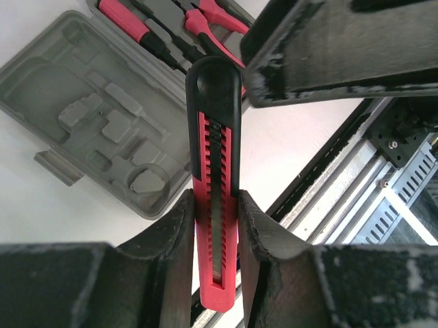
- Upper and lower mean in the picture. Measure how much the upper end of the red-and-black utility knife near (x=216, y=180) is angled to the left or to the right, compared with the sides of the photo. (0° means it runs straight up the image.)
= 1° left
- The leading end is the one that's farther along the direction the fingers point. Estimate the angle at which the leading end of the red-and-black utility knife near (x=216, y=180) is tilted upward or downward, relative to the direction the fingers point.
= 65° up
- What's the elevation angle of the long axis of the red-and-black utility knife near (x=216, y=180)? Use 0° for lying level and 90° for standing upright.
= 27°
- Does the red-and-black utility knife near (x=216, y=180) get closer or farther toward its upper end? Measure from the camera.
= closer
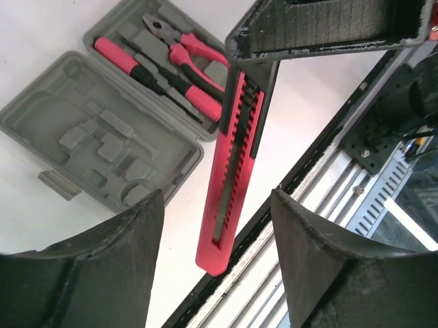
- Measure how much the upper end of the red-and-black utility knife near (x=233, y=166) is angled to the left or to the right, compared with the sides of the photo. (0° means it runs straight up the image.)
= 12° right
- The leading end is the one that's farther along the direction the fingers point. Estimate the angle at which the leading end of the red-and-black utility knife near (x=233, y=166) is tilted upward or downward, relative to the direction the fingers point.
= 63° up
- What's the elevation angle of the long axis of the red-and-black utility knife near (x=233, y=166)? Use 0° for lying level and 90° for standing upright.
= 34°
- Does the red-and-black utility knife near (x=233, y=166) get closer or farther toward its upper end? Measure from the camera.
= closer
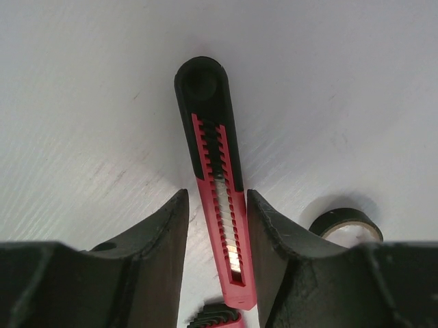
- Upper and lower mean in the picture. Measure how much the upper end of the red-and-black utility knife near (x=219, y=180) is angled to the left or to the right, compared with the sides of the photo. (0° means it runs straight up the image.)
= 10° left
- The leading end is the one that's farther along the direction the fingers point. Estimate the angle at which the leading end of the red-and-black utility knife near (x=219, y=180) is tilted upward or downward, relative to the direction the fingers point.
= 63° up
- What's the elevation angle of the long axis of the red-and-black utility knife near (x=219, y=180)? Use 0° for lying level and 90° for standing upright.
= 2°
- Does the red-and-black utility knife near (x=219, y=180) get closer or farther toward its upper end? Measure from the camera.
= closer
